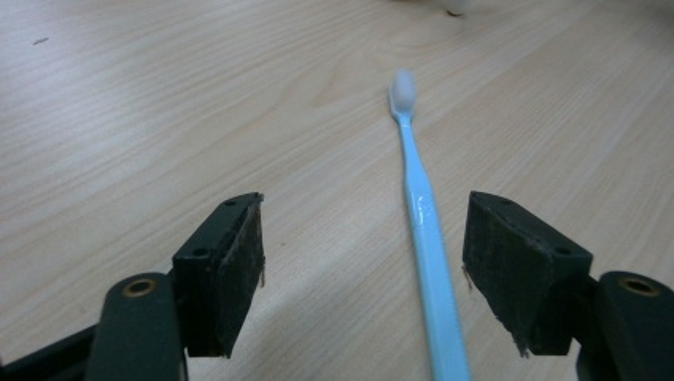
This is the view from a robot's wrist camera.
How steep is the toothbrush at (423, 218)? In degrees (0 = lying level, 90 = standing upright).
1°
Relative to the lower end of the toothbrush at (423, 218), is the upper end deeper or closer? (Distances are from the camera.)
deeper
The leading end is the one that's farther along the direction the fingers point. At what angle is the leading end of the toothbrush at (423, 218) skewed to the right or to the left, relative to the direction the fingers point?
left by 1°
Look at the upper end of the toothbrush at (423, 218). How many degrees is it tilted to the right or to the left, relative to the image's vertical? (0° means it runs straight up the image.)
left by 10°
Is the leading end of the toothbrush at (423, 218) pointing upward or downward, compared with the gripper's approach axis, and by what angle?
up by 36°
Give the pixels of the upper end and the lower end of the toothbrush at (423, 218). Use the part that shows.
(396, 71) and (453, 380)
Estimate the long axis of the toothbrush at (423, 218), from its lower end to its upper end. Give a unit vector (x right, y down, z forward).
x=-0.01, y=-0.80, z=0.59
